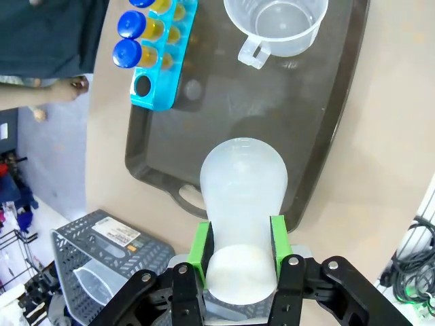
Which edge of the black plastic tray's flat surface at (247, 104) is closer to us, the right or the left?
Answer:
The right edge.
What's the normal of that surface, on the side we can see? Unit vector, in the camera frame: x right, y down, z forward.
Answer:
(-0.31, 0.26, -0.91)
